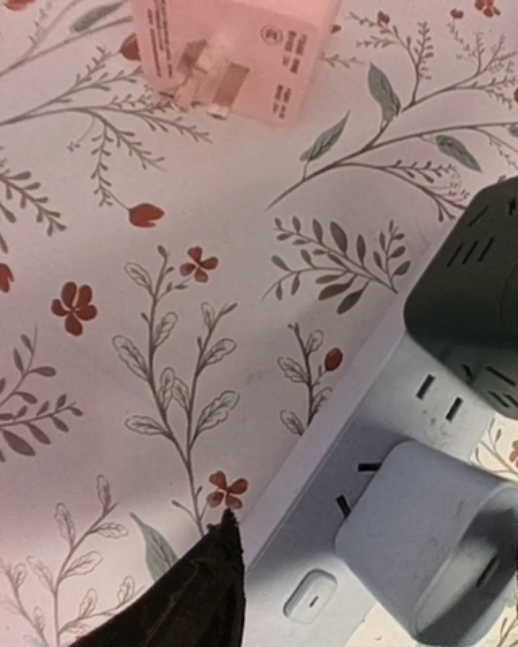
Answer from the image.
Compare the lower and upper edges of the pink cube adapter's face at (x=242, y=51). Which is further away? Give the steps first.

Normal (right, down, forward): (-0.25, 0.96, -0.11)
Result: the lower edge

